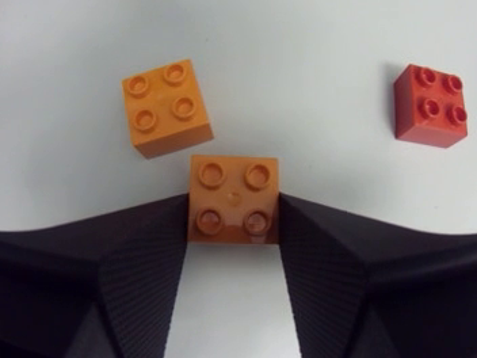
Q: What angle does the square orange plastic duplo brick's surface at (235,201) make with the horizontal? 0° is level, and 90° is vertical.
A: 3°
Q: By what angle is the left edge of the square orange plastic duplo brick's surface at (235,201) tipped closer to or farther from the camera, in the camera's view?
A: Closer to the camera by 1°
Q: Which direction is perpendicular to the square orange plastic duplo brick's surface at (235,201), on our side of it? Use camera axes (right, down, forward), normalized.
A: [0.02, -0.16, -0.99]
